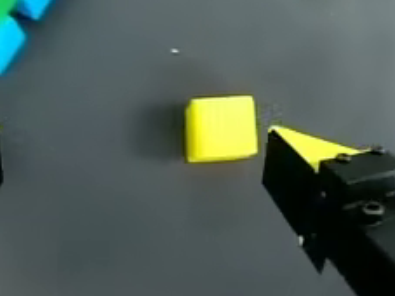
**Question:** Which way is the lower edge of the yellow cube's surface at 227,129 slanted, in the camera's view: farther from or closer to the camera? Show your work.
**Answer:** Normal (right, down, forward): x=0.16, y=-0.11, z=-0.98
Result: closer

